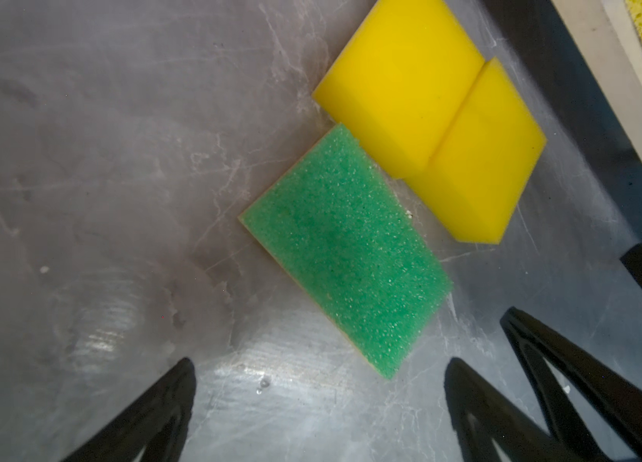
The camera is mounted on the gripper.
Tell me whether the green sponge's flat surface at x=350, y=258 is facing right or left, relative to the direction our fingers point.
right
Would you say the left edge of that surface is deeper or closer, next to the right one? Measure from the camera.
closer
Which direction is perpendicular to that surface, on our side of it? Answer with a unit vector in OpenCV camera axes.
[0.38, 0.02, -0.92]
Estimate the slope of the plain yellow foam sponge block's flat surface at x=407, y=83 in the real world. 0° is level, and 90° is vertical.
1 deg
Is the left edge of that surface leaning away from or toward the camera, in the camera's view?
toward the camera
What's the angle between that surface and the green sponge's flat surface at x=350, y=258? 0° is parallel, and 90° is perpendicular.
1 deg
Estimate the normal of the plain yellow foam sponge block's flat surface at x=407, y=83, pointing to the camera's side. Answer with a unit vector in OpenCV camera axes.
[0.37, 0.03, -0.93]
